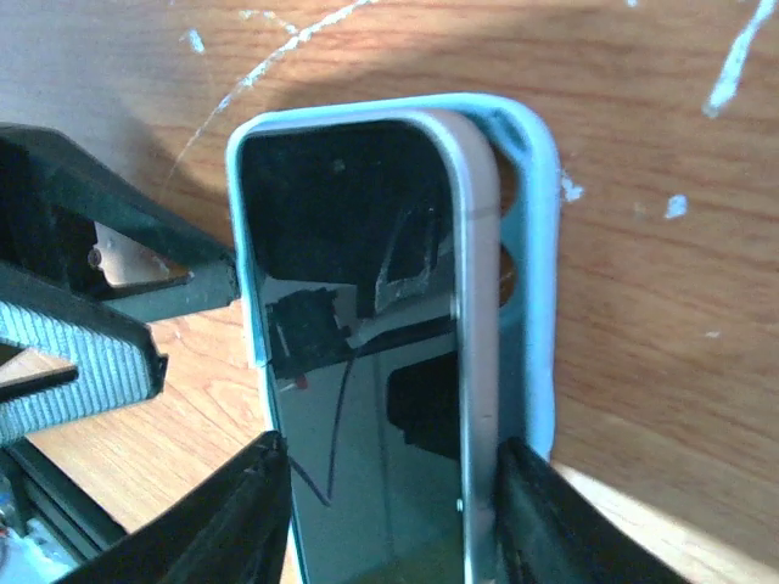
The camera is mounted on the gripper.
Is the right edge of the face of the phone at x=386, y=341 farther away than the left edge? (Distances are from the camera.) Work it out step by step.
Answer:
Normal (right, down, forward): [-0.52, 0.22, -0.83]
Result: nope
